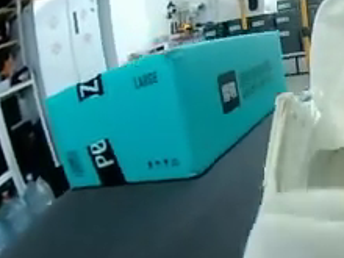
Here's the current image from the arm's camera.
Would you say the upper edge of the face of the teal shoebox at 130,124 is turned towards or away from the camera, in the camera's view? Towards
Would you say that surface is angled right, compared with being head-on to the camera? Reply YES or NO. NO
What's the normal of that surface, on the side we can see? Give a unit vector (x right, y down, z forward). x=-0.54, y=0.33, z=-0.78
